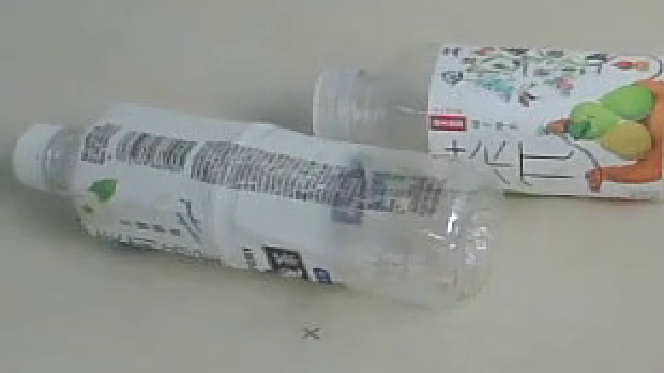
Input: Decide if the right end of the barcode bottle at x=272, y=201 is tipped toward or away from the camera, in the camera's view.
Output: Toward the camera.
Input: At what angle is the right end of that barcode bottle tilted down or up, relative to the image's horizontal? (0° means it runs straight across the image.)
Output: 11° down.
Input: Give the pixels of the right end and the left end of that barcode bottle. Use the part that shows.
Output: x=493, y=242 and x=13, y=153
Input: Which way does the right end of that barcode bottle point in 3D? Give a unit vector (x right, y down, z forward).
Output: [0.88, 0.17, -0.44]
